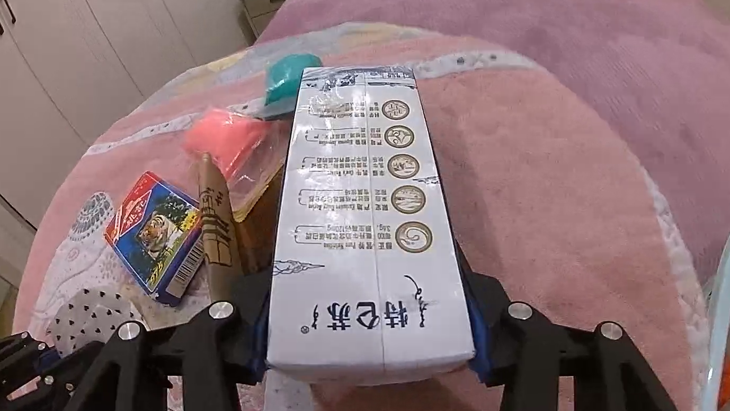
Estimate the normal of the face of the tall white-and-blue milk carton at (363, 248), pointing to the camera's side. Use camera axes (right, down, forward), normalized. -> [0.03, -0.55, -0.83]
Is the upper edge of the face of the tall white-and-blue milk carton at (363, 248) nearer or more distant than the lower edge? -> more distant
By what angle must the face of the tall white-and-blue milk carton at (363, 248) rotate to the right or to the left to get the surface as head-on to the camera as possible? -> turn it 2° to the left
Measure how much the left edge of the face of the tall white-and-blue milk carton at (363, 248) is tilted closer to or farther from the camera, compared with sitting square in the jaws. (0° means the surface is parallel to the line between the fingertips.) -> 3° closer to the camera
